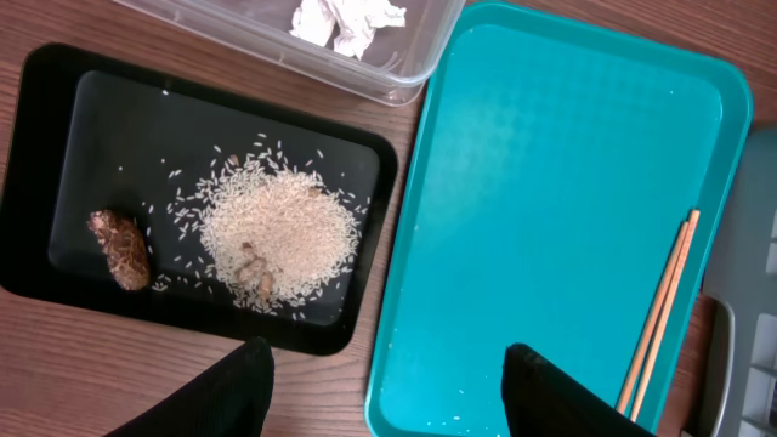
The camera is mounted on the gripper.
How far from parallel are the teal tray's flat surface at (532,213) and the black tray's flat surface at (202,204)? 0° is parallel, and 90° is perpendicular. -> 0 degrees
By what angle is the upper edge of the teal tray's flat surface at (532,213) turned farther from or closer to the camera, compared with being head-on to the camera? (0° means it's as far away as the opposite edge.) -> closer to the camera by 8 degrees
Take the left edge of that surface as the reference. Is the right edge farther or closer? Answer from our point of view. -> farther
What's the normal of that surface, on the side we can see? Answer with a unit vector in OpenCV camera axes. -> x=0.11, y=0.14, z=-0.98
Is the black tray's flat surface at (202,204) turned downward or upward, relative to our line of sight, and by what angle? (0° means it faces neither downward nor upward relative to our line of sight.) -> downward by 6 degrees
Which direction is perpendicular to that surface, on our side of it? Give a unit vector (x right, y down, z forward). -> x=0.11, y=0.14, z=-0.98
